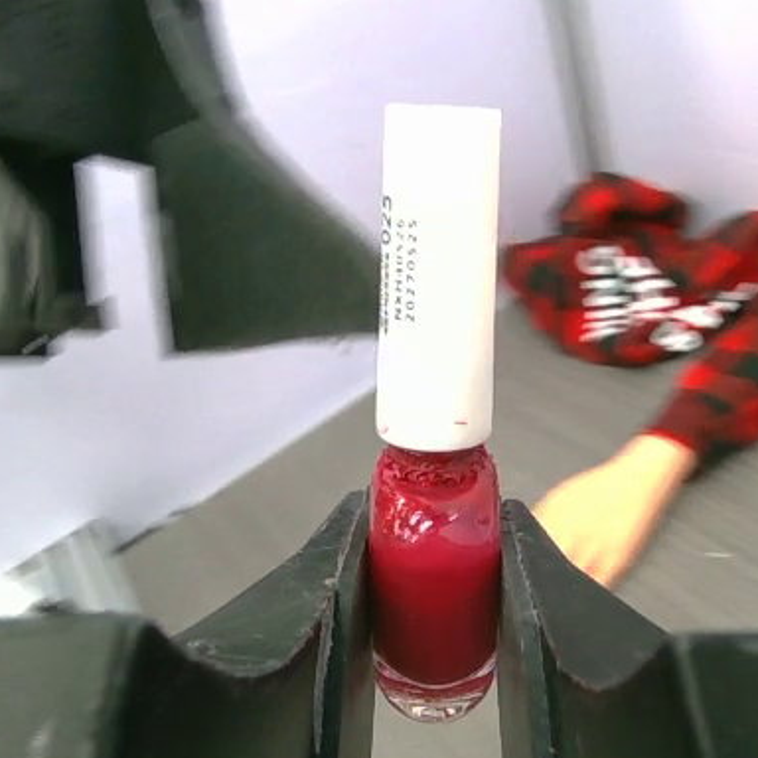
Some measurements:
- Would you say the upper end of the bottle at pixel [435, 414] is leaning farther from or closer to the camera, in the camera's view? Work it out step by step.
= Ends: upper [443, 106]; lower [428, 721]
Axis, lower to upper (right, down, forward): x=0.00, y=-0.98, z=-0.22
Result: closer
